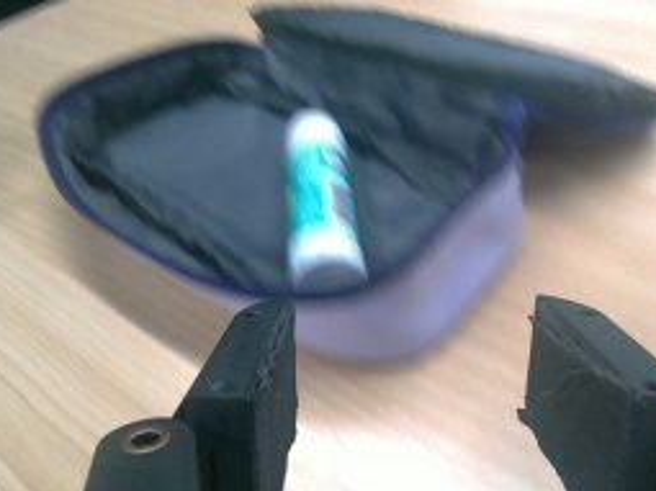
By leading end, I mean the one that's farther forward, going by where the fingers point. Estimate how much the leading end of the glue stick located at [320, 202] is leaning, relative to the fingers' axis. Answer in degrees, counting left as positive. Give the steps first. Ends: upper [313, 108]; lower [326, 291]
Axis, lower to upper (right, down, forward): (-0.05, -0.60, 0.80)
Fingers: (0.06, -0.20, 0.98)
Result: 6
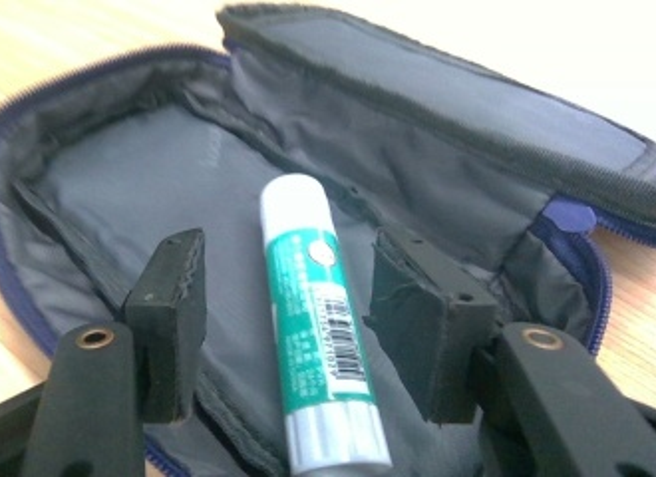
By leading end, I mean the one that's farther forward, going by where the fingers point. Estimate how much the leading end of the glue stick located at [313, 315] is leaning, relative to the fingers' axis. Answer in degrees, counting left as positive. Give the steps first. Ends: upper [289, 175]; lower [340, 474]
Axis, lower to upper (right, down, forward): (-0.17, -0.76, 0.62)
Fingers: (-0.17, -0.31, 0.94)
Result: 4
